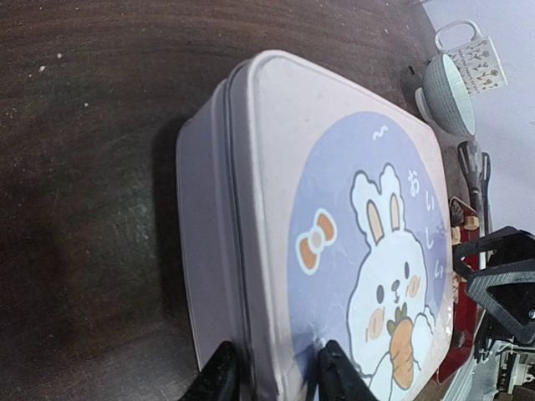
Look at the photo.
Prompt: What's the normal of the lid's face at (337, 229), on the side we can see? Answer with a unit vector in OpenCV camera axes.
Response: (0.61, -0.13, -0.78)

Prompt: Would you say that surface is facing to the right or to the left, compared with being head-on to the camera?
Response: right

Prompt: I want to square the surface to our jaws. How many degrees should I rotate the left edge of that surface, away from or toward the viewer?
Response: turn it away from the viewer by 40°

